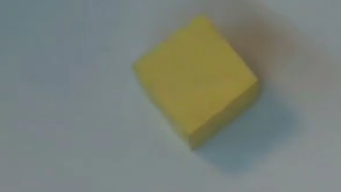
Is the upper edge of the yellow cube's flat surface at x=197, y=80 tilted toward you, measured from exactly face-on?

no

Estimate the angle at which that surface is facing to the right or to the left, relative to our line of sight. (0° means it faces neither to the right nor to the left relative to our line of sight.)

to the left by 2 degrees

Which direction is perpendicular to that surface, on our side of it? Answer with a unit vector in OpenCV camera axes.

[-0.07, -0.20, -0.98]

